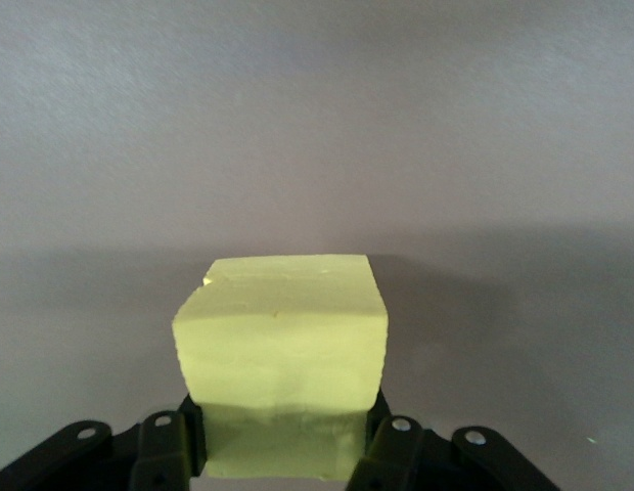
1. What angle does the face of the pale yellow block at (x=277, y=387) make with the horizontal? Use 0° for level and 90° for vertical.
2°.
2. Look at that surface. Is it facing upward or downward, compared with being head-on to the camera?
Down.
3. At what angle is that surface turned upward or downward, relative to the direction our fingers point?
10° down.
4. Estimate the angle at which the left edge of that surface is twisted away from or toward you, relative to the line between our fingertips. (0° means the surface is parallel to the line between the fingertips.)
0°.
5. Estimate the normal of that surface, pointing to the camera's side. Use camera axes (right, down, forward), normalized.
x=0.00, y=0.25, z=-0.97
